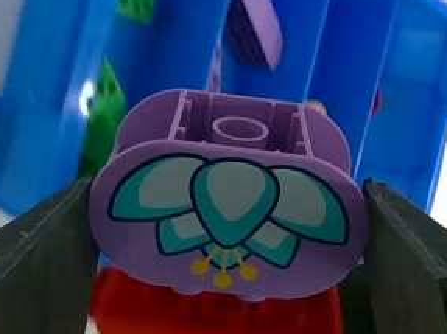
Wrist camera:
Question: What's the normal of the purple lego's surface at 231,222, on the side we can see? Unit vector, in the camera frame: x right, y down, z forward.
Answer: [-0.07, 0.46, -0.89]

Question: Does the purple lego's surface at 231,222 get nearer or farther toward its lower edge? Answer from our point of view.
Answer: Farther

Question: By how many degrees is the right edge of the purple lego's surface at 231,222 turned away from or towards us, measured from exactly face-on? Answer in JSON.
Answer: {"direction": "towards", "degrees": 4}

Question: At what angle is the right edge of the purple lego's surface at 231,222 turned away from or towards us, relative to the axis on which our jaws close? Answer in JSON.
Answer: {"direction": "towards", "degrees": 1}

